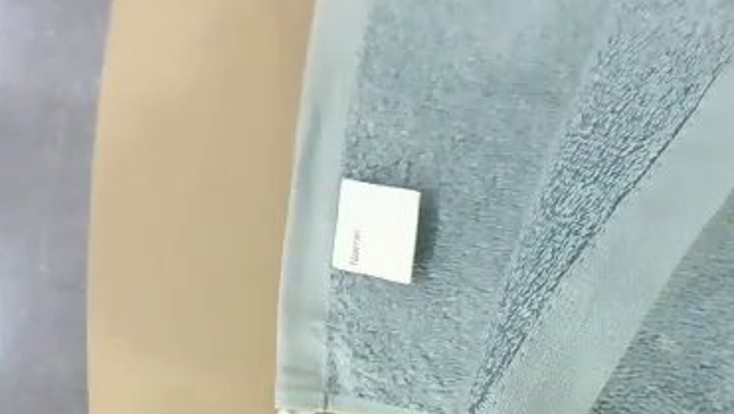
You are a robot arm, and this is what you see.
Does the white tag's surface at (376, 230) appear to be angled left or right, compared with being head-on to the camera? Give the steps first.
Normal (right, down, forward): [-0.40, 0.12, -0.91]
Result: left
